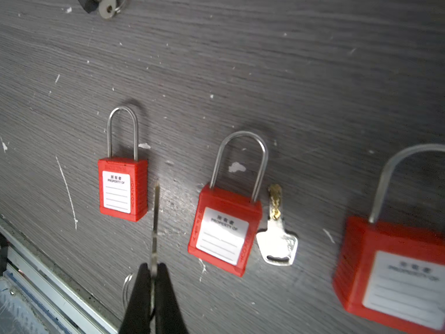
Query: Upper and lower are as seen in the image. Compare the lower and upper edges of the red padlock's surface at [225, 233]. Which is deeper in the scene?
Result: Lower
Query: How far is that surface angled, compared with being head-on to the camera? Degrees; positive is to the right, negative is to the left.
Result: -9
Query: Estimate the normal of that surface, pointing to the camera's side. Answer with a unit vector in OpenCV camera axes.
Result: [-0.12, 0.19, -0.97]
